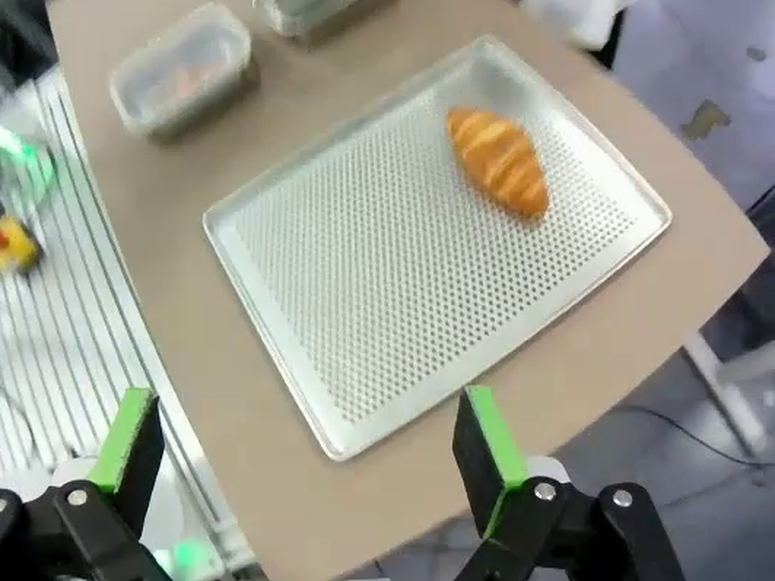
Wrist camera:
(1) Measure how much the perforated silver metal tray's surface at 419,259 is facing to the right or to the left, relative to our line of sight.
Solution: left by 6°
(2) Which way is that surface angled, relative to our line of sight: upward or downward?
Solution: up
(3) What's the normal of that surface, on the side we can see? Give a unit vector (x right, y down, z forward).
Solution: x=-0.15, y=-0.31, z=-0.94
